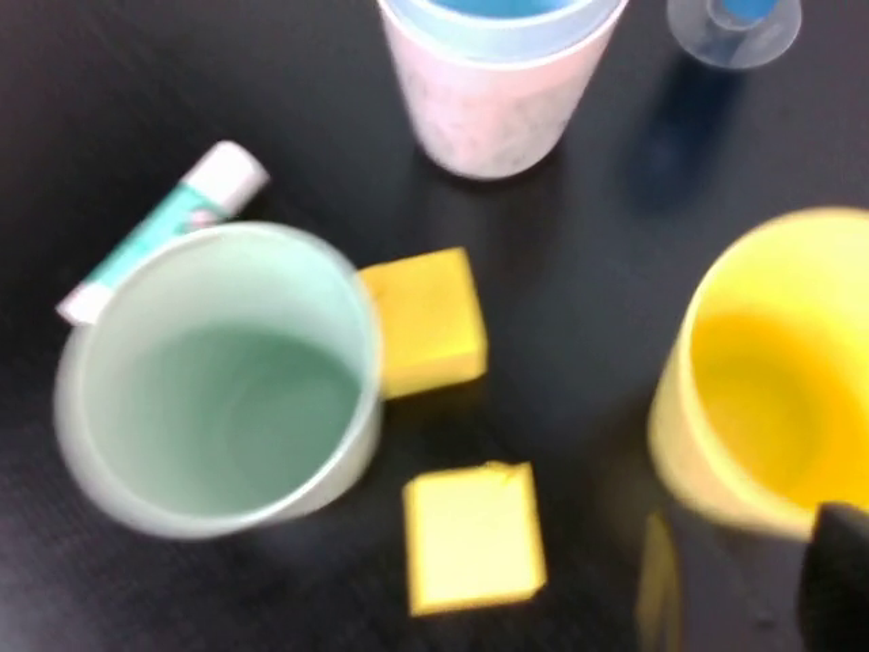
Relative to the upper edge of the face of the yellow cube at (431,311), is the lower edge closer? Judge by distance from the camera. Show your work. Normal (right, down, forward): x=-0.10, y=-0.39, z=-0.92
Result: yes
